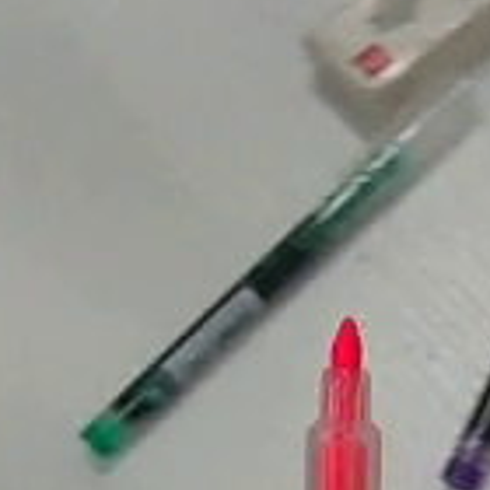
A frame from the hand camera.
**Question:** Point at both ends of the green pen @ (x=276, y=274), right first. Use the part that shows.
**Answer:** (x=473, y=92) and (x=88, y=448)

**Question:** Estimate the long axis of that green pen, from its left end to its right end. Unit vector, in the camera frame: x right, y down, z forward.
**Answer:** [0.73, -0.65, 0.22]

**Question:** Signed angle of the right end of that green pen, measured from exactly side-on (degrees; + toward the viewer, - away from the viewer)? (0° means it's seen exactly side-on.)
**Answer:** -14

